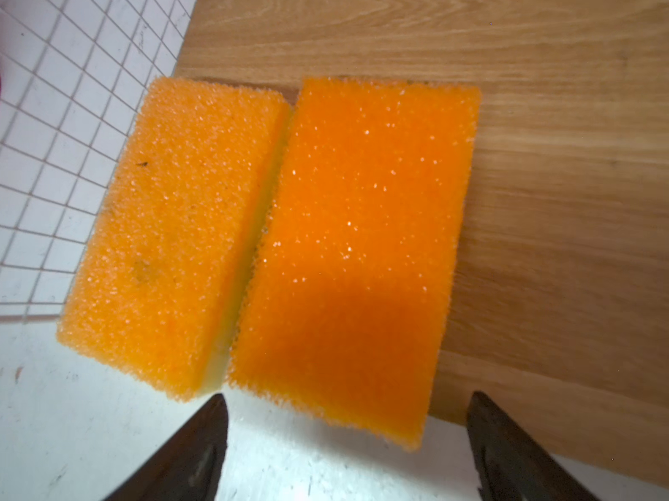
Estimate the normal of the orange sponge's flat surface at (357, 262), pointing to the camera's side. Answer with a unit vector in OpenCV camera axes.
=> x=-0.22, y=-0.15, z=-0.96
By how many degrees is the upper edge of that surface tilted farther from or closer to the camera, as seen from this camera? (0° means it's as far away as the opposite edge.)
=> 6 deg farther
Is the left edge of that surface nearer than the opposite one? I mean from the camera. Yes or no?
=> No
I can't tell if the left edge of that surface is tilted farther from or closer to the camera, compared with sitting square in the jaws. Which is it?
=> Farther
